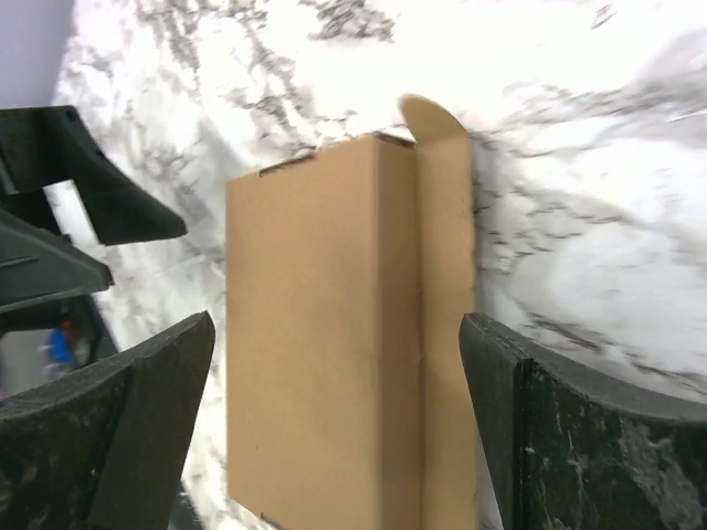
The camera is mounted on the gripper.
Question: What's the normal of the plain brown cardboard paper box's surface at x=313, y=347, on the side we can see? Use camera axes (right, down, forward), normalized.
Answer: [-0.69, -0.03, -0.73]

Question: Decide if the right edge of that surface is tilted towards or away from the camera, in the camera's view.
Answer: Towards the camera.

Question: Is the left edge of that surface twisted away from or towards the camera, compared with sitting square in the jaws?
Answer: Away from the camera.

